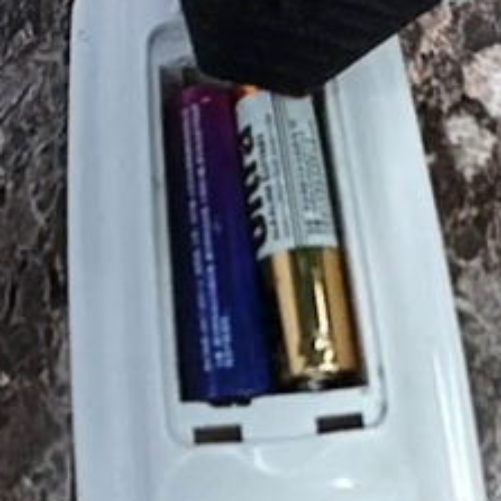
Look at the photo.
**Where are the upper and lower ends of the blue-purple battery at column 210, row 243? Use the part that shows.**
column 194, row 85 and column 227, row 401

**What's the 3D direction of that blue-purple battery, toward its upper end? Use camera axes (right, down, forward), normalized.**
x=-0.11, y=-0.93, z=0.34

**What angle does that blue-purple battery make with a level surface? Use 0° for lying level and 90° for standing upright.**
1°

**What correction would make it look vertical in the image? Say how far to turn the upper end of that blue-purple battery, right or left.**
turn it 6° right

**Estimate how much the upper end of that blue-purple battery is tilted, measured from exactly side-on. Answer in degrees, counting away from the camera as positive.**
22

